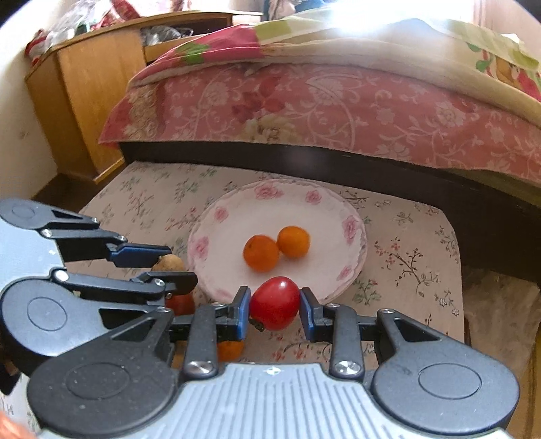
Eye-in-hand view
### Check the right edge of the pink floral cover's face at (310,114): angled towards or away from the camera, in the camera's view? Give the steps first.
Normal (right, down, forward): x=-0.39, y=0.34, z=-0.86
Result: towards

